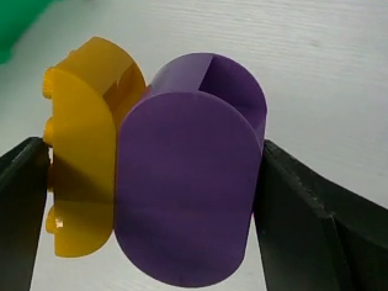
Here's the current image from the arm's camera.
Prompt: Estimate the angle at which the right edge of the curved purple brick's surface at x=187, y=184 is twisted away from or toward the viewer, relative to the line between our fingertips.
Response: toward the viewer by 12 deg

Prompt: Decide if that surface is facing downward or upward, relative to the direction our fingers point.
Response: upward

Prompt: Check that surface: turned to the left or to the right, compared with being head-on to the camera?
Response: to the left

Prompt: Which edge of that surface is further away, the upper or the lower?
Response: the lower edge

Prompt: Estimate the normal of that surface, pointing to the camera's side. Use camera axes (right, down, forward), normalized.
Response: [-0.14, 0.42, -0.90]

